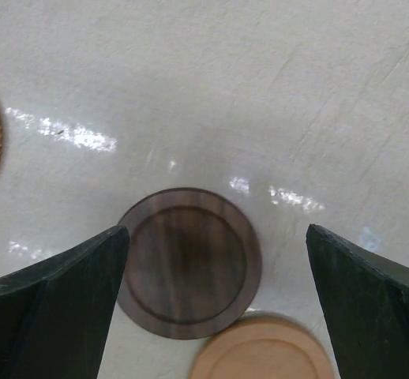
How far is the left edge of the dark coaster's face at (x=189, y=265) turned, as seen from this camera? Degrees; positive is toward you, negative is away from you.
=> -3
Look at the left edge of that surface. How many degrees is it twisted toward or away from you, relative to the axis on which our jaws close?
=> 3 degrees toward
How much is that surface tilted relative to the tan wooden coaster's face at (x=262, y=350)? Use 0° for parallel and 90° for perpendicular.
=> 1 degree
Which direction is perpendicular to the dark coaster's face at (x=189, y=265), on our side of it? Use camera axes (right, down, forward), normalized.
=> [0.00, 0.07, -1.00]
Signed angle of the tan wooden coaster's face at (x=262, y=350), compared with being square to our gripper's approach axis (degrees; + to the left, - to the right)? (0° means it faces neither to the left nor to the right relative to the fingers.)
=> -3
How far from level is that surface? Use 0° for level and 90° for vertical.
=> 1 degree
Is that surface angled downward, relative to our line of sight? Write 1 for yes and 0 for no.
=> 1
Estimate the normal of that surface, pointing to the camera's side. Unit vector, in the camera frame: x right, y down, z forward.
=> [-0.01, 0.09, -1.00]
